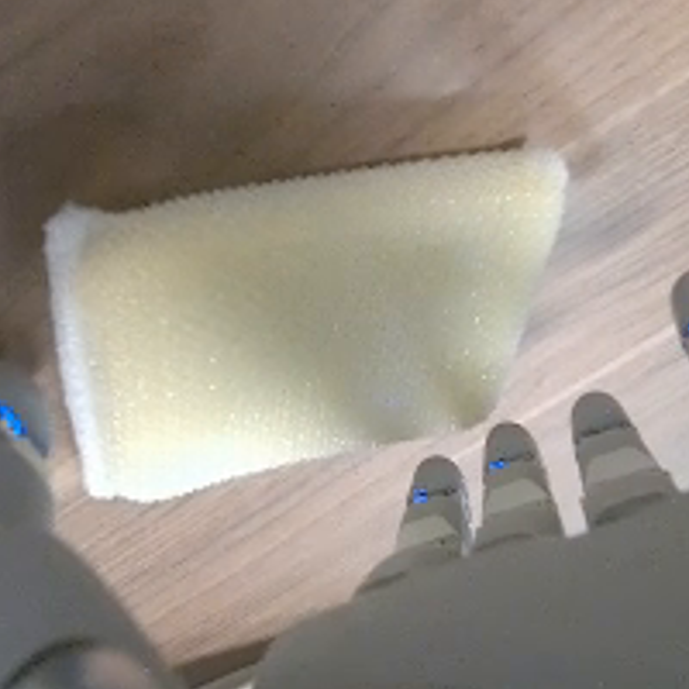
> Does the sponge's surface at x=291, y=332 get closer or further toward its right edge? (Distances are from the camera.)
Further.
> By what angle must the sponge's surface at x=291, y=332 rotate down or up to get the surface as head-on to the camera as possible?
Turn it 42 degrees up.
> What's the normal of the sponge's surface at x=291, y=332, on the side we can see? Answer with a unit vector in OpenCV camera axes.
(0.37, 0.65, -0.67)
